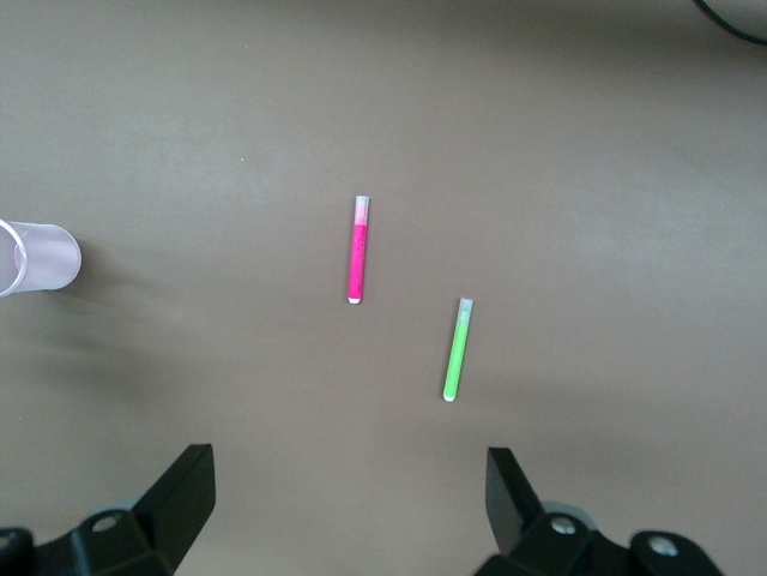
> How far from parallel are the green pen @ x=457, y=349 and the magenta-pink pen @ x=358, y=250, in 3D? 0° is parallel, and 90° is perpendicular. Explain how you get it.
Ends: lower x=448, y=401; upper x=467, y=298
Axis, upper to lower (right, down, forward): [-0.16, 0.98, 0.09]
Other ends: upper x=362, y=196; lower x=353, y=303
Other axis, lower to upper: [0.09, -1.00, -0.04]
Result: 5 degrees
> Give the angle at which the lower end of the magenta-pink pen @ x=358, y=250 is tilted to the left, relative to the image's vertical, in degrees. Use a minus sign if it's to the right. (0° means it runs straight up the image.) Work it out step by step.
Ends: lower x=353, y=303; upper x=362, y=196
Result: 5
